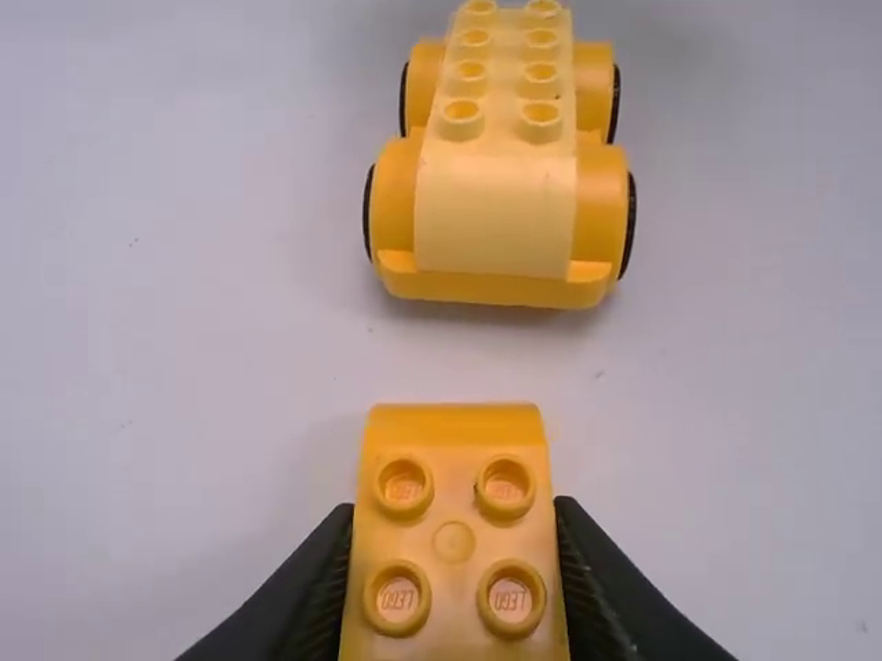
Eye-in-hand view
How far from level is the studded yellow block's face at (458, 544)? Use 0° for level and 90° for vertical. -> 5 degrees
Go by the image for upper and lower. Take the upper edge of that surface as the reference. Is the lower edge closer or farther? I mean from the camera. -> closer
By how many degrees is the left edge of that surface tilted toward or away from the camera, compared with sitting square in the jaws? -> toward the camera by 1 degree
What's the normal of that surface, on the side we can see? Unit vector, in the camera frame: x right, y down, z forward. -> x=-0.01, y=-0.53, z=-0.85
